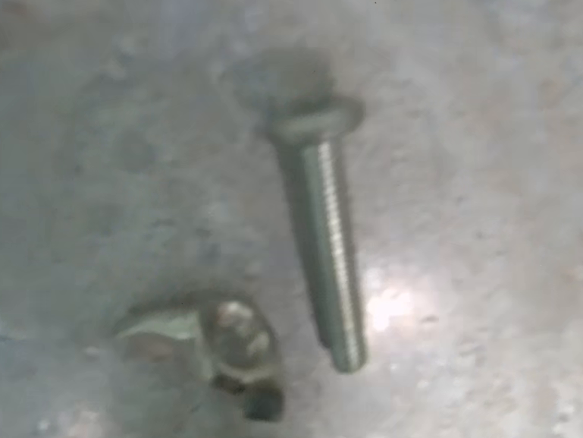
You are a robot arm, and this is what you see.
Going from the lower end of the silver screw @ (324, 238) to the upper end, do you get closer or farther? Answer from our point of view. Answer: closer
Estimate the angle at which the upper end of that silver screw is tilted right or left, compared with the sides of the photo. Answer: 10 degrees left
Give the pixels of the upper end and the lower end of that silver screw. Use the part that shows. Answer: (300, 102) and (347, 372)
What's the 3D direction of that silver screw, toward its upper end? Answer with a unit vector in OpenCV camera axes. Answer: [-0.20, -0.93, -0.32]
